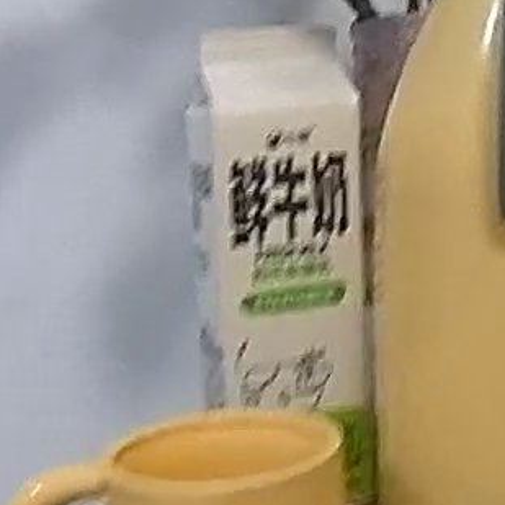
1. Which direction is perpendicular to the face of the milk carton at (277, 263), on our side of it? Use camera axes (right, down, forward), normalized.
[0.13, 0.11, -0.98]
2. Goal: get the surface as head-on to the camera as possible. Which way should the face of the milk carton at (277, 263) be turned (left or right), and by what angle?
turn it left by 9°
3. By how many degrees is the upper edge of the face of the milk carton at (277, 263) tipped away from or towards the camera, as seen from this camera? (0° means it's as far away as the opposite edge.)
towards the camera by 7°
